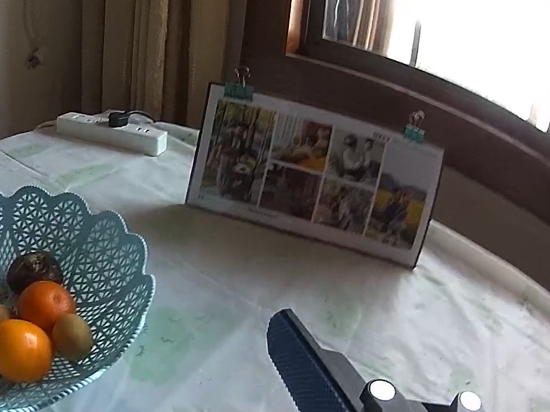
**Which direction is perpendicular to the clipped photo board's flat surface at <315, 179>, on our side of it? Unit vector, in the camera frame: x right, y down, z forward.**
x=0.03, y=0.14, z=-0.99

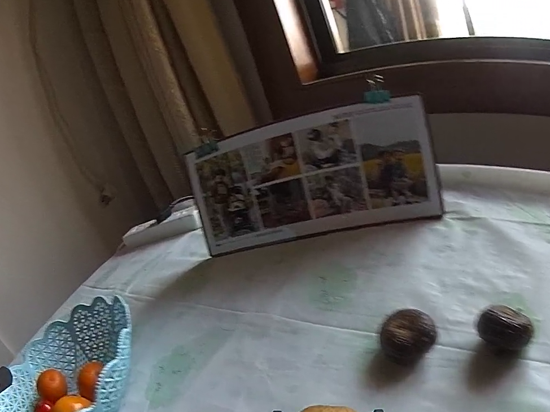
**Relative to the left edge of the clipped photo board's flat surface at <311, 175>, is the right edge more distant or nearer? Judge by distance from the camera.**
Nearer.

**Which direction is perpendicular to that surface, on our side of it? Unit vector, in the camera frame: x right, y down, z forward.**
x=-0.32, y=0.11, z=-0.94

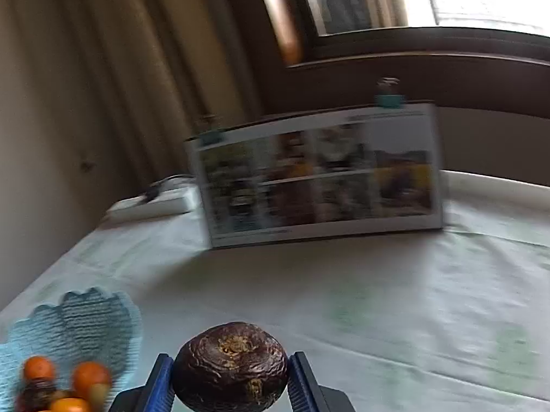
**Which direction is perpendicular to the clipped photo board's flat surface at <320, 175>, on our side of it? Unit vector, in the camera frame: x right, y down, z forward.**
x=-0.23, y=0.18, z=-0.96

